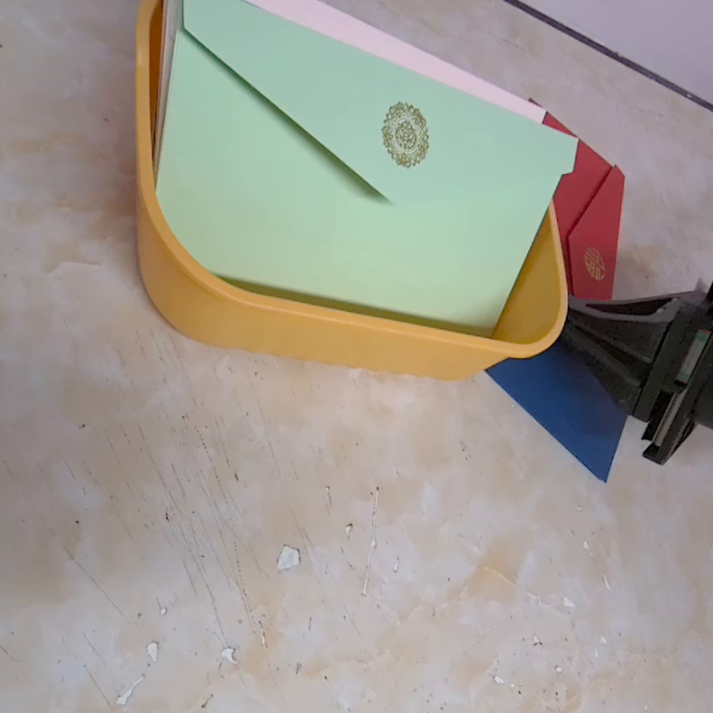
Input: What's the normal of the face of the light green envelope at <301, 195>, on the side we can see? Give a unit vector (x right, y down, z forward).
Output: x=0.35, y=0.41, z=-0.84
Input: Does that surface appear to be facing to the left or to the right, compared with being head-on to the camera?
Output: Right
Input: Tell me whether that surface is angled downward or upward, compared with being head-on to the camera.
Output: Down
